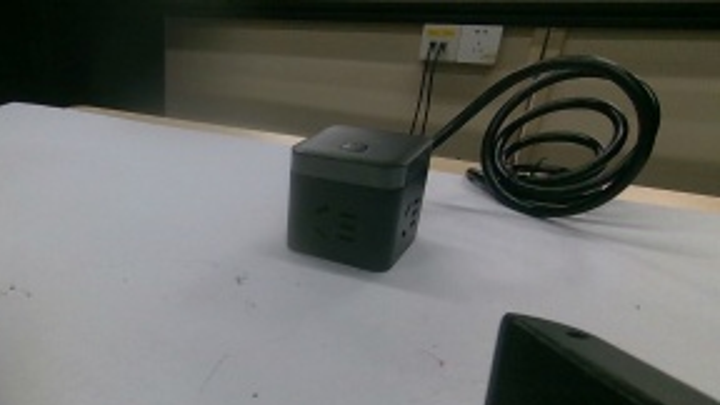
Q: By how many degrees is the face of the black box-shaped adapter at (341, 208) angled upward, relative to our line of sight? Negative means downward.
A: -20
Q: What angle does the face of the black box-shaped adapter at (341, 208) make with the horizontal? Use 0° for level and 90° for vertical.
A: 90 degrees.
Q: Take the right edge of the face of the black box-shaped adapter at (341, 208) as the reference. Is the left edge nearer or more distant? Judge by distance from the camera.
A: More distant.
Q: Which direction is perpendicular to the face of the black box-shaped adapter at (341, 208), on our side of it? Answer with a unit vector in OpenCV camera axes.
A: [-0.33, 0.31, -0.89]
